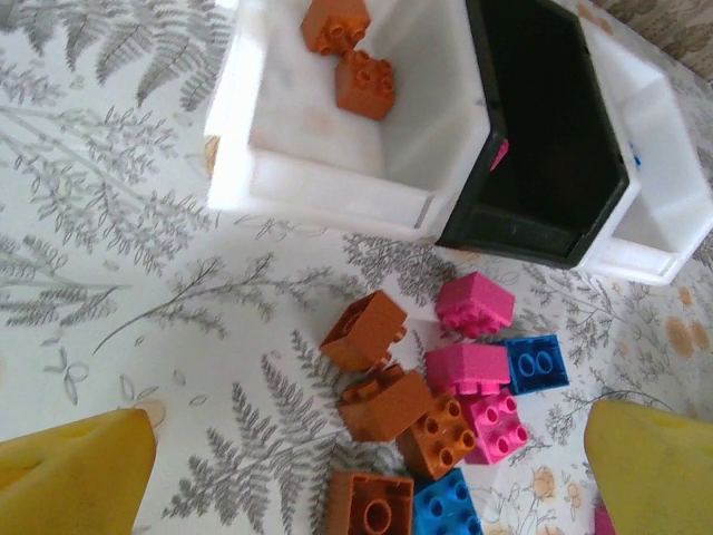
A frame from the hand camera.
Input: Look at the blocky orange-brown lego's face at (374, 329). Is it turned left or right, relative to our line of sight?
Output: Right
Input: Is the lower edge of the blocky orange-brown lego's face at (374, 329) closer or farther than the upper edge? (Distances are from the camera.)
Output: Closer
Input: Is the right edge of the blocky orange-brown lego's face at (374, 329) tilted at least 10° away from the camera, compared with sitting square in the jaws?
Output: Yep
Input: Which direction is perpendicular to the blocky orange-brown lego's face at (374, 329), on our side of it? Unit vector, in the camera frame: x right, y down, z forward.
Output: (0.47, -0.33, -0.82)
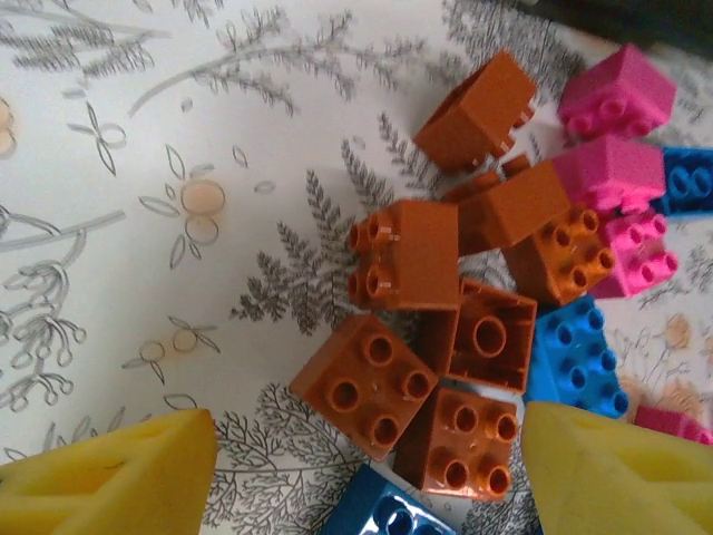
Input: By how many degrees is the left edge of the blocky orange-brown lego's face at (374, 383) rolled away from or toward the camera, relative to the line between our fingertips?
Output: 20° toward the camera
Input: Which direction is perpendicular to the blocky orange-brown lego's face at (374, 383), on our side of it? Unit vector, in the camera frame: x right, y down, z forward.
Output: (0.32, -0.11, -0.94)
